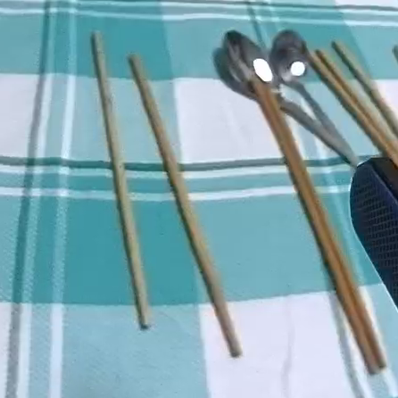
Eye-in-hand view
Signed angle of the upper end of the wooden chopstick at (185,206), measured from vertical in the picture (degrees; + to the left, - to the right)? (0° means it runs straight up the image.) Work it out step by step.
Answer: Ends: upper (132,54); lower (237,356)
Result: 19
